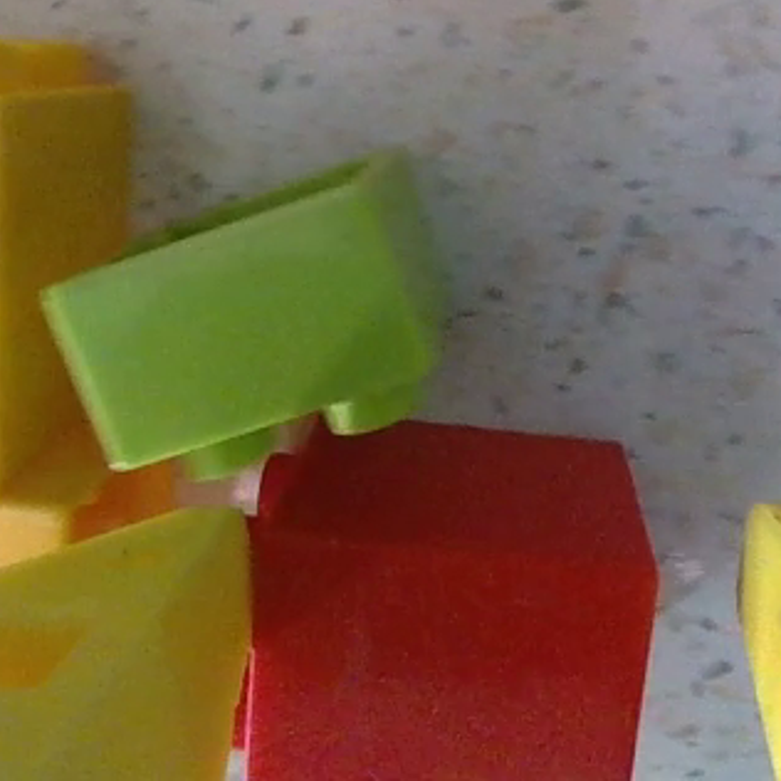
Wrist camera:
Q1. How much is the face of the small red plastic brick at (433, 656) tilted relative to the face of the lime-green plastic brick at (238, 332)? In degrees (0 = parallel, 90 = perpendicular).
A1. 3°

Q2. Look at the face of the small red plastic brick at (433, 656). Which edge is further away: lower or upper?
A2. Lower

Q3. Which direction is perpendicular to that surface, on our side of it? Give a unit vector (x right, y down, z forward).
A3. x=-0.08, y=0.31, z=-0.95

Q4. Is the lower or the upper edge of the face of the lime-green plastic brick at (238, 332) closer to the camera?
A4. Upper

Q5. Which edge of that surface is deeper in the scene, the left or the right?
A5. Left

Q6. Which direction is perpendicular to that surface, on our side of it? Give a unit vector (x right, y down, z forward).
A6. x=-0.12, y=0.33, z=-0.94

